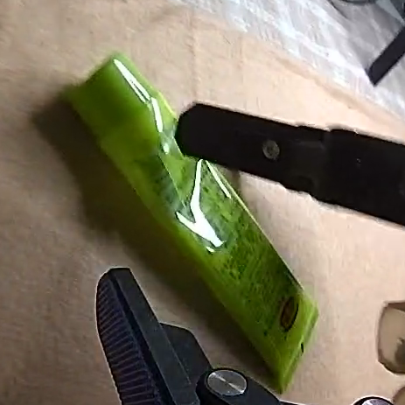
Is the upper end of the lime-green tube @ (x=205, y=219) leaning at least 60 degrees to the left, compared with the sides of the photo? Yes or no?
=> No.
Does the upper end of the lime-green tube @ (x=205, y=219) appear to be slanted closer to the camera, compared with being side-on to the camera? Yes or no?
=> Yes.
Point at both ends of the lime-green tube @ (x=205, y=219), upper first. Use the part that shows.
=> (x=87, y=74) and (x=313, y=367)
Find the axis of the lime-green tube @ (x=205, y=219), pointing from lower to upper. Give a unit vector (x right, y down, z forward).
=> [-0.58, -0.73, -0.37]
